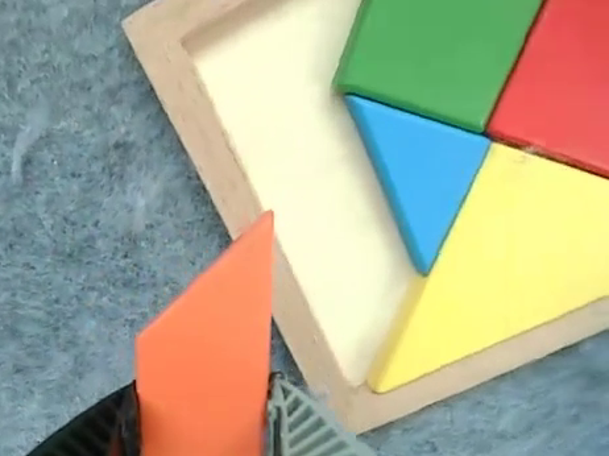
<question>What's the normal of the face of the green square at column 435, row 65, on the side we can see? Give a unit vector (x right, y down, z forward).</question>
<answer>x=0.15, y=0.22, z=-0.97</answer>
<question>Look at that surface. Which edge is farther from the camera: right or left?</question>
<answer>right</answer>
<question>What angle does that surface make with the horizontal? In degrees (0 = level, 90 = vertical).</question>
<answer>1°</answer>
